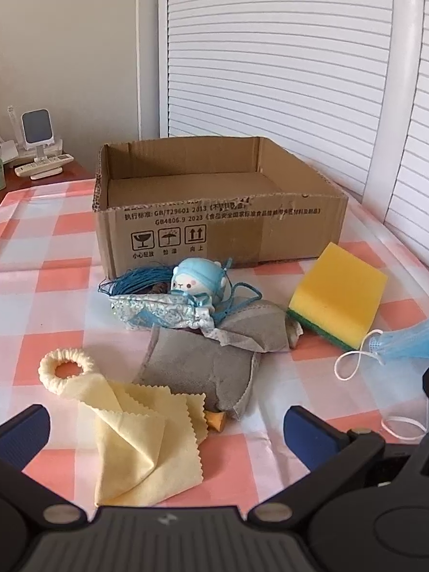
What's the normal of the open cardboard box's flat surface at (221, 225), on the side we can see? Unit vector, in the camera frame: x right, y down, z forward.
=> (0.26, 0.61, -0.75)
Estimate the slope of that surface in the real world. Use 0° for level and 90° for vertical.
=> 90°
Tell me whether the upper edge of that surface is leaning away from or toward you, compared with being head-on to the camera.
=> toward
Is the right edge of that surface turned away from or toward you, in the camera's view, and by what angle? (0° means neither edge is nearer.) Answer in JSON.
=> {"direction": "away", "degrees": 19}
